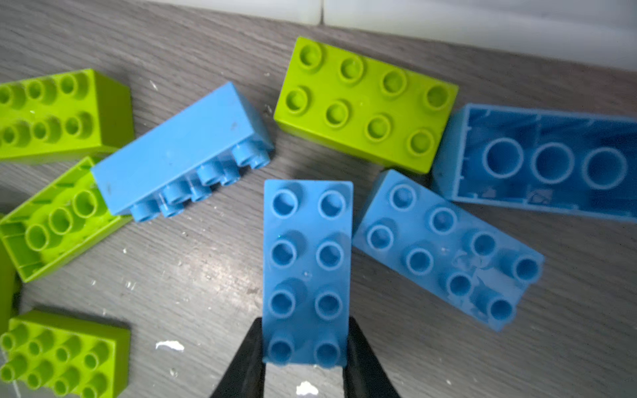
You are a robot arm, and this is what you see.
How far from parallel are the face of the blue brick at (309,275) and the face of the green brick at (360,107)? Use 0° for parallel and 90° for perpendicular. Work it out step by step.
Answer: Normal (right, down, forward): (0.04, -0.04, -1.00)
Other normal: (-0.05, 0.05, -1.00)
Result: 7°
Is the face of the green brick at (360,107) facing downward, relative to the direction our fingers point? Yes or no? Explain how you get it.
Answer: Normal (right, down, forward): (-0.05, 0.05, -1.00)
Fingers: (-0.06, -0.45, 0.89)
Result: No
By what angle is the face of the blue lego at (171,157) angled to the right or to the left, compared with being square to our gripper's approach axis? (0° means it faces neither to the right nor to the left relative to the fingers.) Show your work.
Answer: Normal (right, down, forward): (-0.02, 0.06, -1.00)
Fingers: (-0.06, -0.45, 0.89)
Result: To the left by 5°
